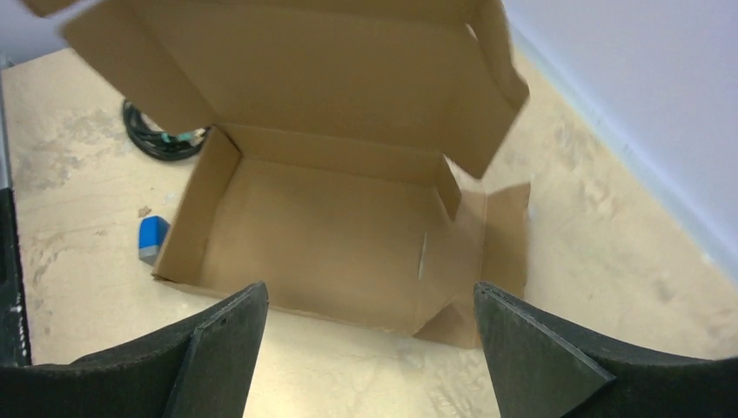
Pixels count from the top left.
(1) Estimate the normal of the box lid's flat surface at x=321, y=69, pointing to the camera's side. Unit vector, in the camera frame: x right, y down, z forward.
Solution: x=-0.20, y=0.92, z=-0.34
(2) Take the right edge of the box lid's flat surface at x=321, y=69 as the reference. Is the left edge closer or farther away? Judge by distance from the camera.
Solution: farther away
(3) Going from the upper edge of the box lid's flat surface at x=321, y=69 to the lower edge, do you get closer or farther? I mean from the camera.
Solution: farther
